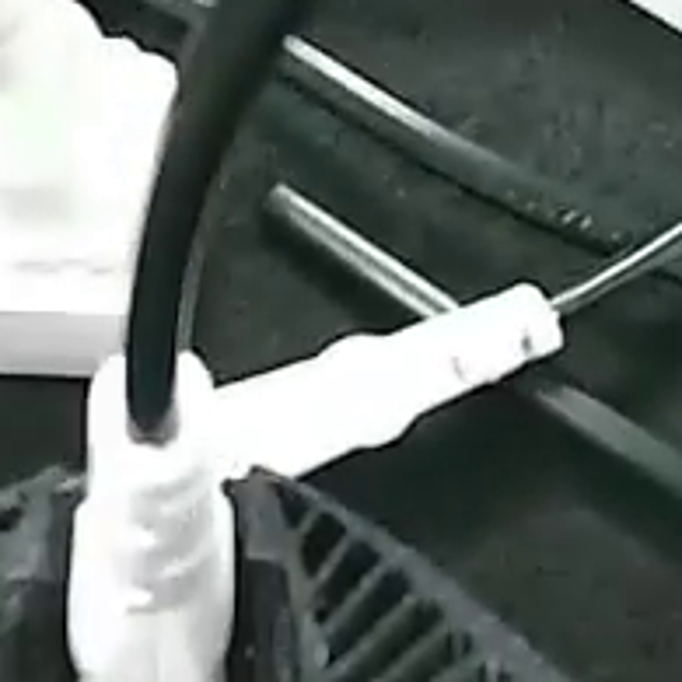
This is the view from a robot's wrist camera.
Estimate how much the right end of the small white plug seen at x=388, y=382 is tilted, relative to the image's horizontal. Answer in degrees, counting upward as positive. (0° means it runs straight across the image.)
22
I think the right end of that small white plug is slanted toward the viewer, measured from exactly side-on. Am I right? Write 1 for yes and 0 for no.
0
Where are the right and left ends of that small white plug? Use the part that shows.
x=556, y=313 and x=222, y=450
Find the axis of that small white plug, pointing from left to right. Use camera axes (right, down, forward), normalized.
x=0.89, y=-0.36, z=0.27
